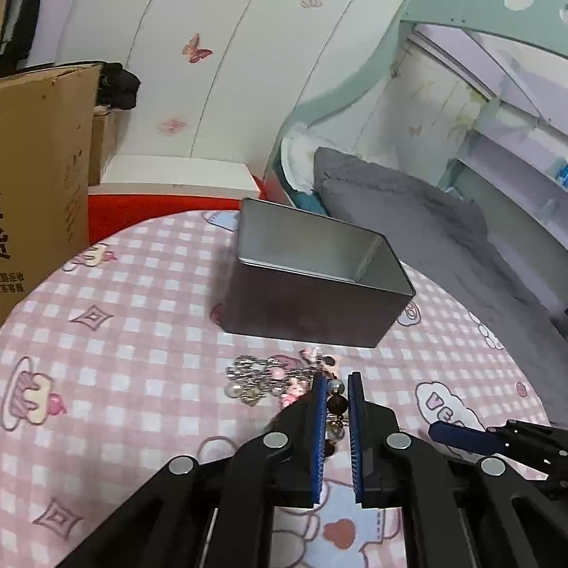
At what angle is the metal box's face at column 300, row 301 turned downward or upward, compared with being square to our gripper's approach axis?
31 deg down
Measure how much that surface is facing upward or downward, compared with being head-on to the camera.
45 deg down
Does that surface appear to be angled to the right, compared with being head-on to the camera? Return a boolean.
true
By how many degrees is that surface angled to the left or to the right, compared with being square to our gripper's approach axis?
14 deg right
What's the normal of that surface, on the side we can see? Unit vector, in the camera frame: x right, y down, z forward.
(0.08, 0.67, -0.74)
